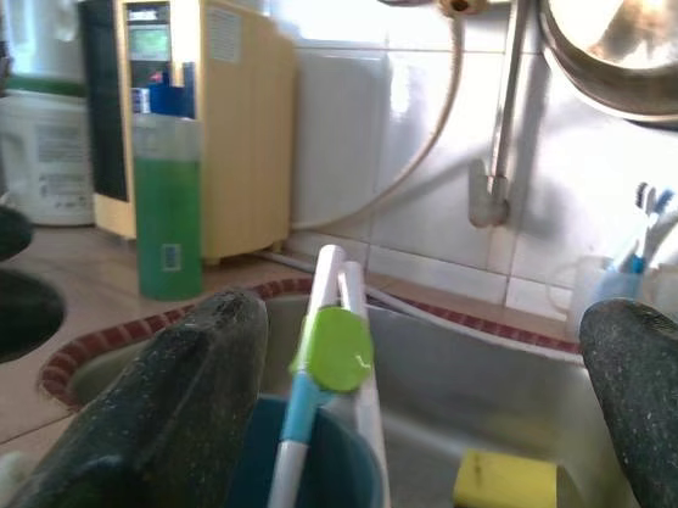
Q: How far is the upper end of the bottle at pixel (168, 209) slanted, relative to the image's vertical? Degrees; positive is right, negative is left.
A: -2
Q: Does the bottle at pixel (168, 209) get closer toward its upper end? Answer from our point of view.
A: Yes
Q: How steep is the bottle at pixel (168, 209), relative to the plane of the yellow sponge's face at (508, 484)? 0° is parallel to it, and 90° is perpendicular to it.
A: 77 degrees
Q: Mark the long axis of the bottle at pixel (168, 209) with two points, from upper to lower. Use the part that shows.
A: (165, 114) and (172, 300)
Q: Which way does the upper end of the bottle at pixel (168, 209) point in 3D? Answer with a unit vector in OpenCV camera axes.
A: [0.06, -0.97, -0.22]
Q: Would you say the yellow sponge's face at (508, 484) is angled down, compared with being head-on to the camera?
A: No
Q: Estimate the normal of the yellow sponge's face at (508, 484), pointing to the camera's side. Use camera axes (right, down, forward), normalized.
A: [-0.09, -0.92, -0.37]
